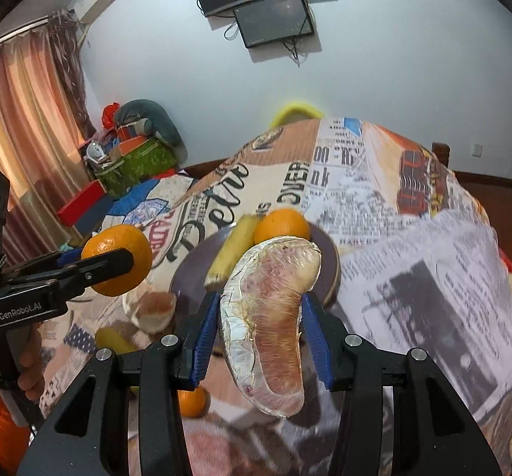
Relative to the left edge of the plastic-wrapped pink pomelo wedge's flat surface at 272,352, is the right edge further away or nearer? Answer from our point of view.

Further away

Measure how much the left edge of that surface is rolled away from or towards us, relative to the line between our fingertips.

21 degrees towards

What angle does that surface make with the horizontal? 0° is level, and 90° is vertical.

40 degrees

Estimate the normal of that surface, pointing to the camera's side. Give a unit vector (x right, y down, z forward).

(0.36, -0.47, -0.81)

